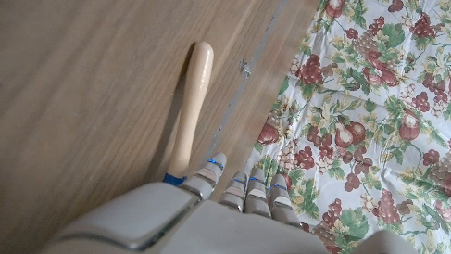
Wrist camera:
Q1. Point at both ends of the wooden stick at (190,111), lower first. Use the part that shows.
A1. (176,177) and (204,42)

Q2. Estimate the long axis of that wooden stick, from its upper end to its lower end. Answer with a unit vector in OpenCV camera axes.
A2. x=-0.25, y=0.97, z=0.01

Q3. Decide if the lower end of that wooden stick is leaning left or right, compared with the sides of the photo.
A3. Left

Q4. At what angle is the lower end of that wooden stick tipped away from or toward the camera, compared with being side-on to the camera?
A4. Toward by 1 degree

